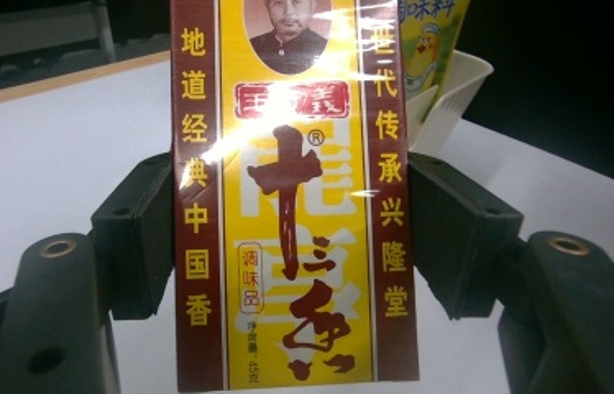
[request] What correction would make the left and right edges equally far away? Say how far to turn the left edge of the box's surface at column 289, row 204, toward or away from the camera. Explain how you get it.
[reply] Normal (right, down, forward): x=0.17, y=-0.06, z=-0.98
Result: turn it away from the camera by 7 deg
